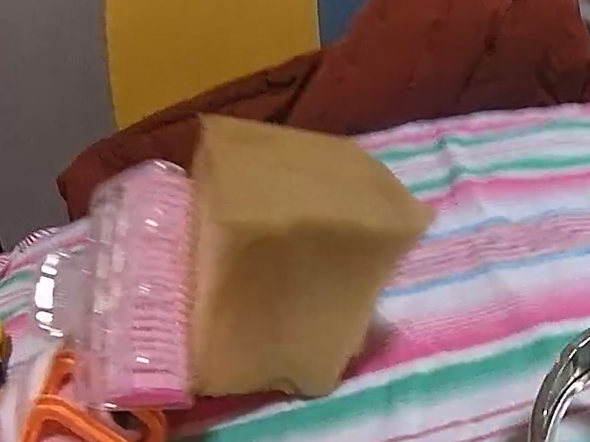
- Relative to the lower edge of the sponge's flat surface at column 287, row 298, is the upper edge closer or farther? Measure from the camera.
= Closer.
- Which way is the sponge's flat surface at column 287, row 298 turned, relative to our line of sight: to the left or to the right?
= To the right.
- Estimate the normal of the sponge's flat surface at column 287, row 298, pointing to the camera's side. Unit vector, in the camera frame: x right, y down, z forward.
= [0.16, 0.59, -0.79]
